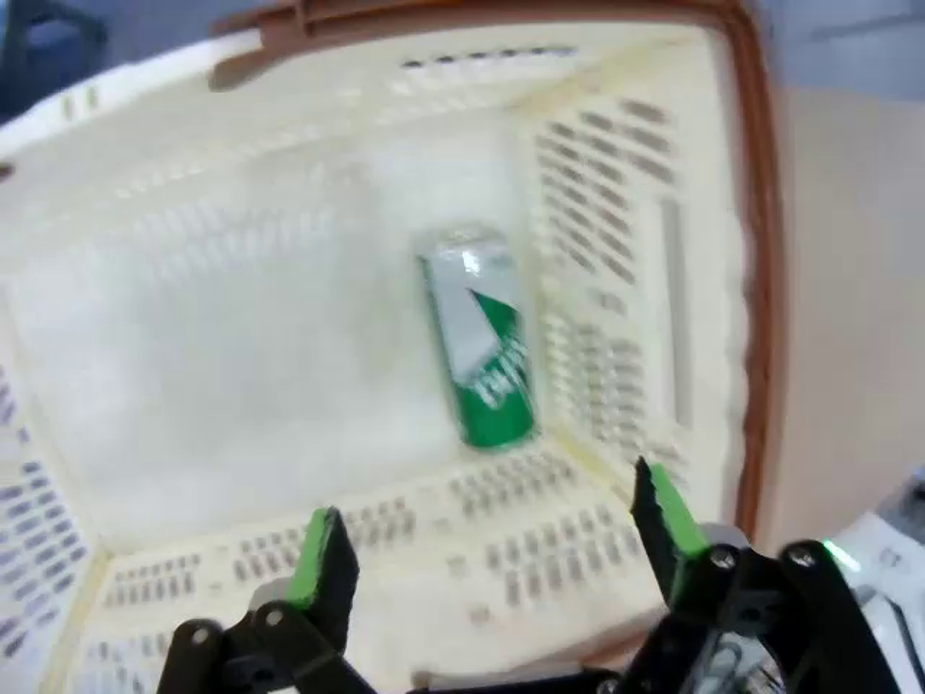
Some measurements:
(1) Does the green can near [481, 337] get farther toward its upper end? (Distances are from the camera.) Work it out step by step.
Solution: Ends: upper [462, 227]; lower [500, 446]
Axis, lower to upper (right, down, forward): [-0.18, -0.94, -0.30]
Result: no
